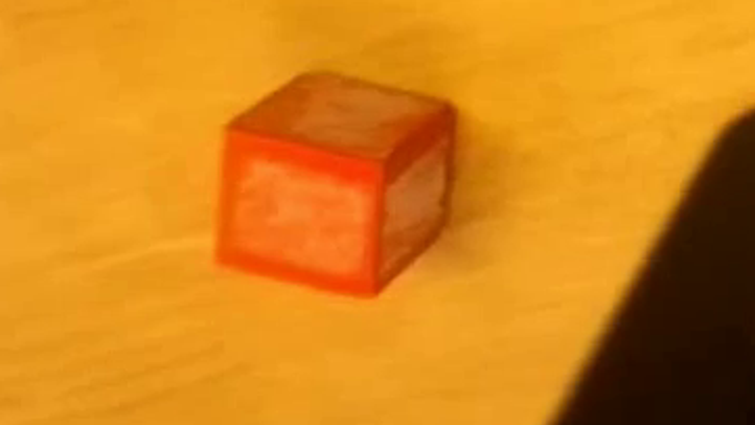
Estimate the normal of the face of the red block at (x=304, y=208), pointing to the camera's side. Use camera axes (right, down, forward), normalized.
[-0.52, 0.44, -0.73]

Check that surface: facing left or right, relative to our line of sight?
Left

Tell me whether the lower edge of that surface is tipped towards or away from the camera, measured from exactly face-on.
Away from the camera

